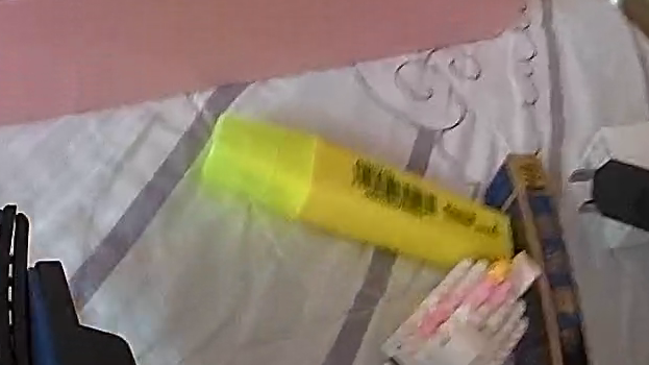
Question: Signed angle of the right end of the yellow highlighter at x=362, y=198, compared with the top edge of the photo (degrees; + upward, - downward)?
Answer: -21

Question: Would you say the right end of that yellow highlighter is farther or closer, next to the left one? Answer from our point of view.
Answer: farther

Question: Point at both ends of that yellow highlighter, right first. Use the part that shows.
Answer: x=511, y=257 and x=208, y=141

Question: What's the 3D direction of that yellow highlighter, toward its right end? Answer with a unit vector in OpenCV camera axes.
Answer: (0.91, 0.33, 0.23)

